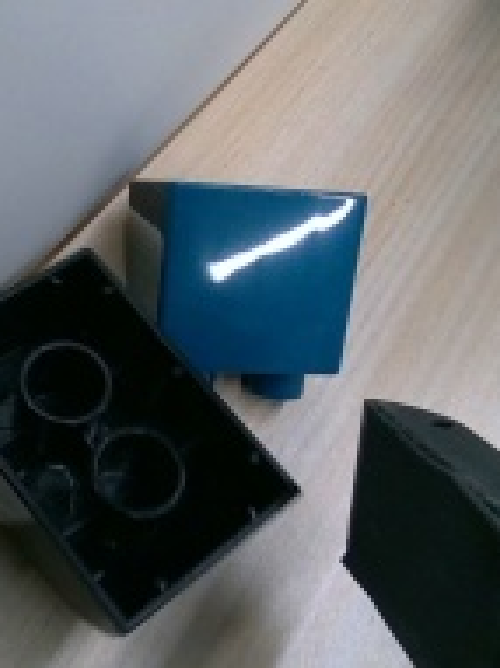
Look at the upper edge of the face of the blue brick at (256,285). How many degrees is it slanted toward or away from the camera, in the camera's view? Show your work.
Normal (right, down, forward): [0.36, 0.21, -0.91]
Result: 10 deg toward
